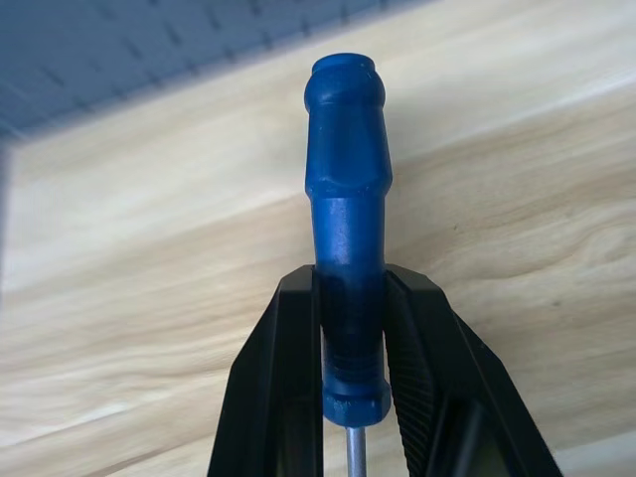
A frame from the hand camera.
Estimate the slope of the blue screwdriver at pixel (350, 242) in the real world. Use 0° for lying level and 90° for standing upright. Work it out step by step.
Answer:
Ends: upper (342, 53); lower (358, 431)
Axis, lower to upper (right, down, forward): (-0.05, -1.00, -0.06)
Up: (-0.24, -0.38, -0.89)
Result: 26°
